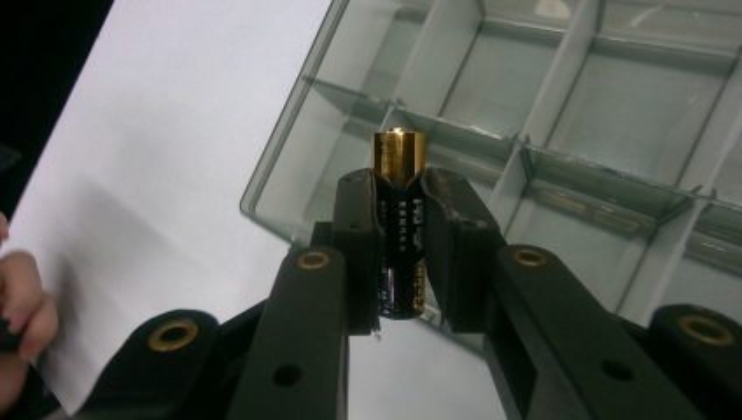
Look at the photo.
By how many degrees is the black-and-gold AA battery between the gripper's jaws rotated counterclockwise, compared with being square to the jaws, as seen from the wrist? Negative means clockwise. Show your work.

Ends: upper column 398, row 128; lower column 406, row 317
Axis, lower to upper (right, down, forward): [-0.06, -0.99, -0.14]
Fingers: [-0.01, -0.29, 0.96]
Result: 4

